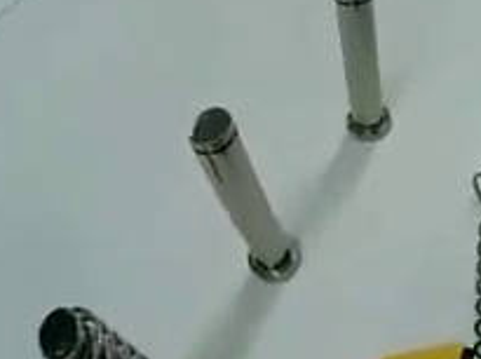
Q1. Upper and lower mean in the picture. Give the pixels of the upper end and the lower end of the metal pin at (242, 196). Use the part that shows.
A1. (202, 112) and (288, 277)

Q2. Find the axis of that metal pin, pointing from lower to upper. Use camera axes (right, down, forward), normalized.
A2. [-0.31, -0.61, -0.73]

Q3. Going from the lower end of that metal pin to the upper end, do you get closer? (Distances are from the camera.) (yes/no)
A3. Yes.

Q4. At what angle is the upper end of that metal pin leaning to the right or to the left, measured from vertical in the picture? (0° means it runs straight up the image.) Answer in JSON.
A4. {"direction": "left", "degrees": 28}

